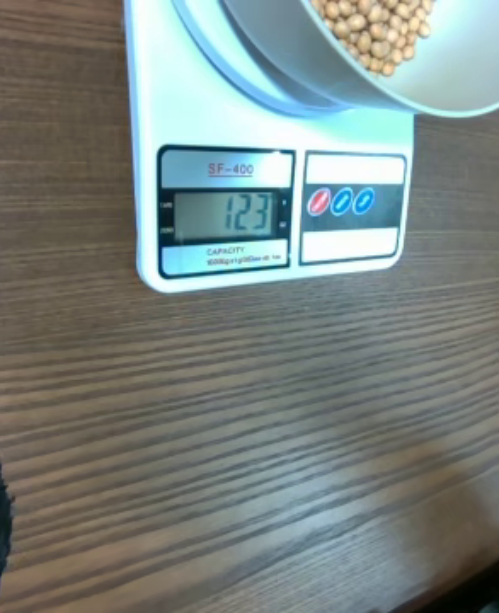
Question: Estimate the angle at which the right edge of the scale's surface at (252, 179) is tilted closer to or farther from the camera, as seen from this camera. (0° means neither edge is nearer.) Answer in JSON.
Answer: {"direction": "farther", "degrees": 31}

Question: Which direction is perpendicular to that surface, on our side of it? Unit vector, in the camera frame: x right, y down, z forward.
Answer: [0.50, 0.24, -0.83]

